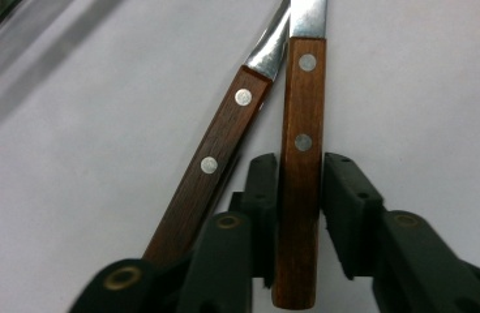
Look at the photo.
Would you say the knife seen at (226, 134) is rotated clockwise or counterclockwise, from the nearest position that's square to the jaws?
Clockwise
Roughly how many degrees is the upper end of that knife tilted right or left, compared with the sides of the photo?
27° right
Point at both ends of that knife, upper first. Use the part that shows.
(293, 3) and (159, 267)
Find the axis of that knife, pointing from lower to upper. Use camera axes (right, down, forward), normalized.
x=0.45, y=-0.89, z=-0.04
